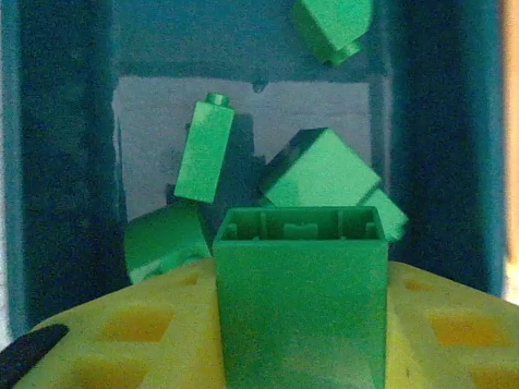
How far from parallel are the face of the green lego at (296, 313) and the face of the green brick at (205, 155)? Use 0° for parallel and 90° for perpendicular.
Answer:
21°.
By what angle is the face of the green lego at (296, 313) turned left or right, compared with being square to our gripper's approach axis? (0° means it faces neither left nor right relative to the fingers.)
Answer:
Left by 4°.
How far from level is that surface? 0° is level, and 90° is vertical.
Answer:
18°.
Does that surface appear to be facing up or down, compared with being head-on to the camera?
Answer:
Down.
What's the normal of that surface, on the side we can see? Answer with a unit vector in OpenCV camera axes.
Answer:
x=-0.17, y=0.33, z=-0.93
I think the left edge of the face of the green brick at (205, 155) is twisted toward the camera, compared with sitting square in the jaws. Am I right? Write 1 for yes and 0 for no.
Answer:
1
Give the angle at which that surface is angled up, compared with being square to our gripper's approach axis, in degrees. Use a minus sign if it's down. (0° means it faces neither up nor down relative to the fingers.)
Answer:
32
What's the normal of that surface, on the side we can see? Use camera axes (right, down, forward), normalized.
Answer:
x=0.07, y=0.07, z=-0.99
